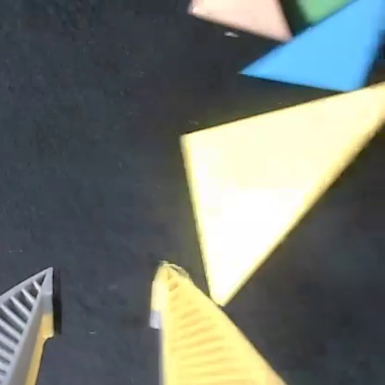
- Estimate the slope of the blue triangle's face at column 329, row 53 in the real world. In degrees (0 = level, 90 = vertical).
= 2 degrees
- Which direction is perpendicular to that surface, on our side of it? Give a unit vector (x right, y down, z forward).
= [-0.16, 0.18, -0.97]
